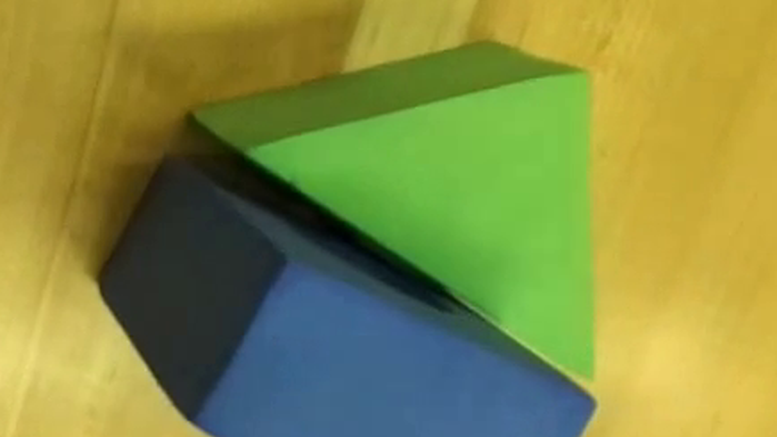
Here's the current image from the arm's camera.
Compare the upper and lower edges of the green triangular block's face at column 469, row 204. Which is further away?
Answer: The lower edge.
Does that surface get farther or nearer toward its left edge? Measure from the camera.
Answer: Nearer.
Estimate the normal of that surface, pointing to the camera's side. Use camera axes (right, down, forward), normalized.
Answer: (0.42, 0.26, -0.87)
